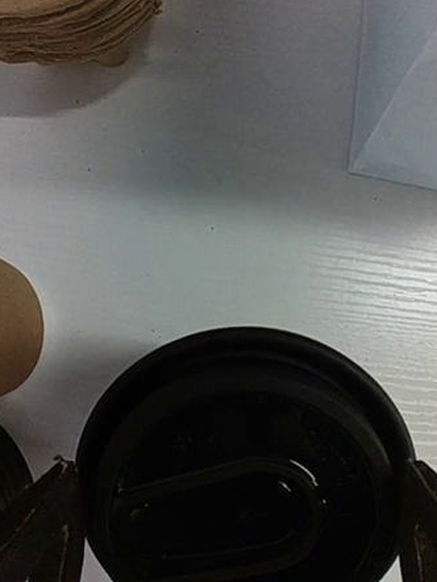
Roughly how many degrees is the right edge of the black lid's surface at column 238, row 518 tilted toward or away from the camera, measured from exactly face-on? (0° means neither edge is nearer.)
Toward the camera by 1 degree
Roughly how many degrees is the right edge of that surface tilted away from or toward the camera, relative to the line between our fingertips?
0 degrees
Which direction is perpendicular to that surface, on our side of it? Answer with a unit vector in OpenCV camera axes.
(-0.06, -0.09, -0.99)
